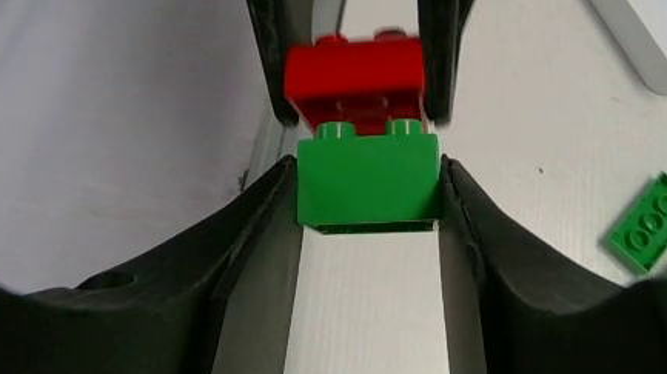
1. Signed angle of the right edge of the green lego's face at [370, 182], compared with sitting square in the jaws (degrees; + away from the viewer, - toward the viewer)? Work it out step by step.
Normal (right, down, forward): x=-0.13, y=-0.12, z=-0.98
Line between the fingertips: x=0.99, y=0.02, z=-0.10
Result: -2
